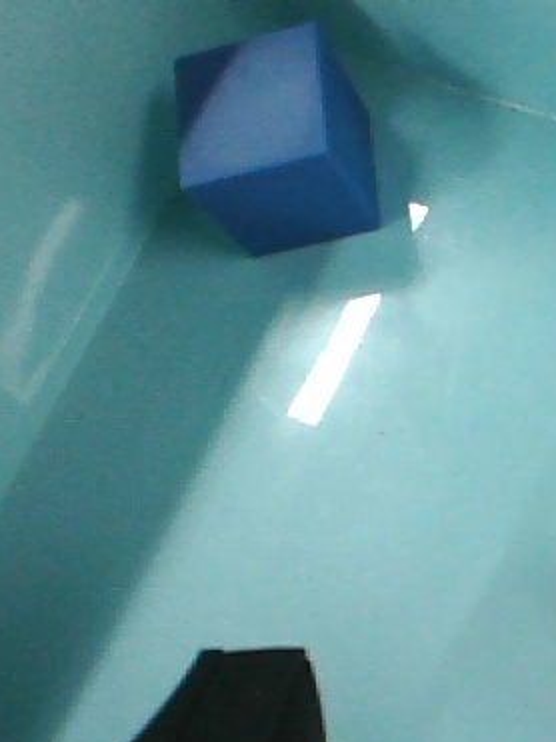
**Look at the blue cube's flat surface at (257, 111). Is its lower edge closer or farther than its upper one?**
Closer

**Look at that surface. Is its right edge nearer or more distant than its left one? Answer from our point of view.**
Nearer

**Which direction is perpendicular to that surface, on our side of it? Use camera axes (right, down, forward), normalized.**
[-0.45, -0.37, -0.81]

